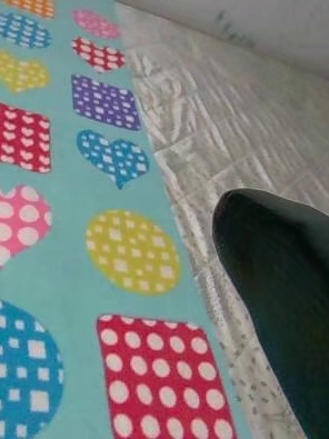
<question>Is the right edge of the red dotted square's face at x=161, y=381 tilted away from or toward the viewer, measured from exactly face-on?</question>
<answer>Away</answer>
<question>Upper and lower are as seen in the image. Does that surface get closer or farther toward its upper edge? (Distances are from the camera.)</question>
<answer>Farther</answer>
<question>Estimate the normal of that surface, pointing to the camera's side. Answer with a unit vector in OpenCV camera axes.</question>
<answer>x=0.48, y=-0.65, z=-0.59</answer>
